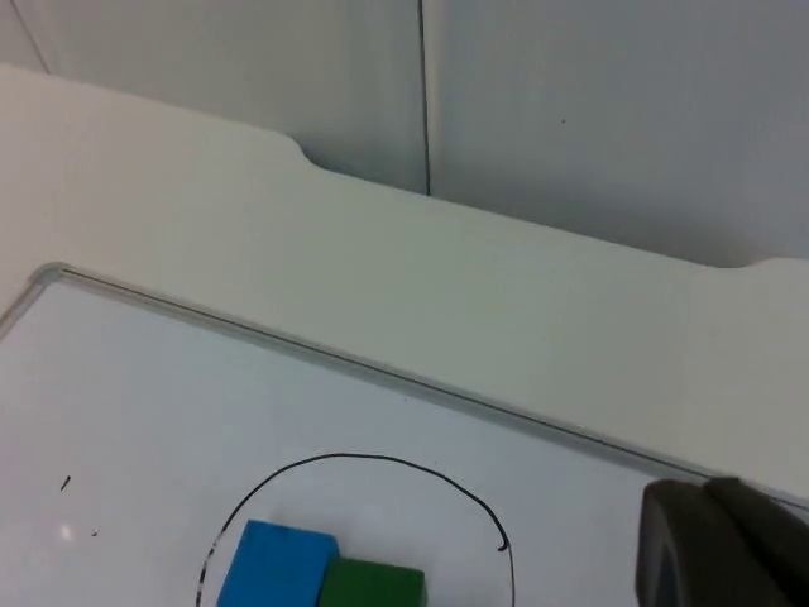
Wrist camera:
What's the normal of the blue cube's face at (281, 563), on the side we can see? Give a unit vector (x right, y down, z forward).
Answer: (-0.04, -0.63, -0.78)
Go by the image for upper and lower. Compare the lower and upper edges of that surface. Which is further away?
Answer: the upper edge
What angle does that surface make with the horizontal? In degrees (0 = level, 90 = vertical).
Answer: 0°
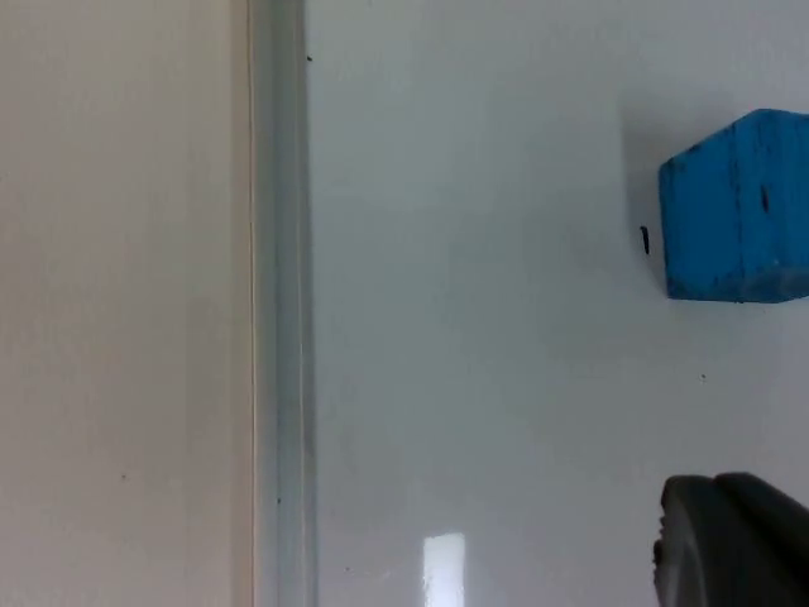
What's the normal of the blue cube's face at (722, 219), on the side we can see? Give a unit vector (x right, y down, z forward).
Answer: (-0.95, -0.03, -0.31)
